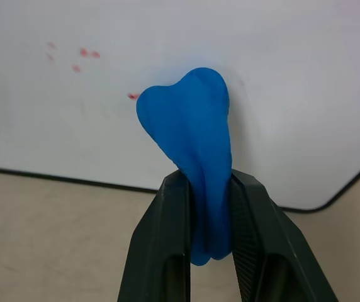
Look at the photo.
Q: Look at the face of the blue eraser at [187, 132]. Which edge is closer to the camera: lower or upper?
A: the lower edge
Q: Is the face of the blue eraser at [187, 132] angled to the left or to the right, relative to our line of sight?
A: to the left
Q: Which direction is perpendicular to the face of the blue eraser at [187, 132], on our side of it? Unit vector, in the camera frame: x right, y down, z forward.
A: (-0.25, -0.12, -0.96)
